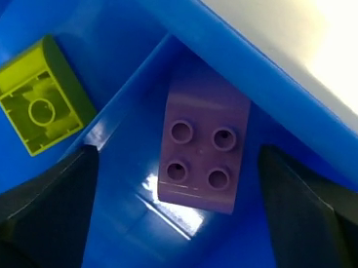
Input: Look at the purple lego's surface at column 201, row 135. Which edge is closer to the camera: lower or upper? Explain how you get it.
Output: Normal (right, down, forward): [-0.16, 0.23, -0.96]
Result: The upper edge
